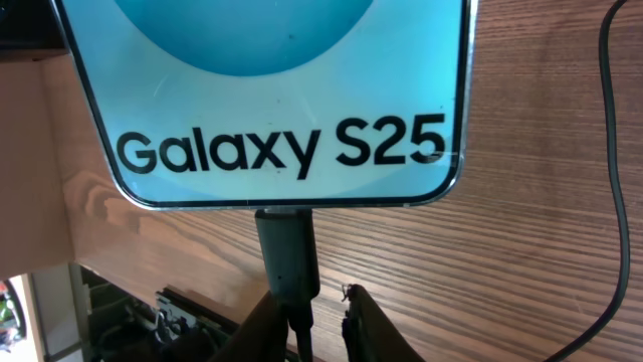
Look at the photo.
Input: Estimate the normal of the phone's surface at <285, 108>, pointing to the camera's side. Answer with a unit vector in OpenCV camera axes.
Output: [-0.11, 0.34, -0.93]
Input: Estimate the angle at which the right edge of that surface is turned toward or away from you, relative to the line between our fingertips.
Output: Toward me by 7°
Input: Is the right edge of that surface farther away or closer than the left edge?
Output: Closer
